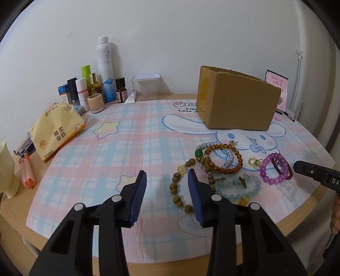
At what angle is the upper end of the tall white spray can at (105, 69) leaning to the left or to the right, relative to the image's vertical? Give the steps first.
Ends: upper (102, 36); lower (111, 102)
Result: to the left by 7°
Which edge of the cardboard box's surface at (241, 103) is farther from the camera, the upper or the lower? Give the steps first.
Normal (right, down, forward): (0.04, 0.60, -0.80)
Result: the lower edge
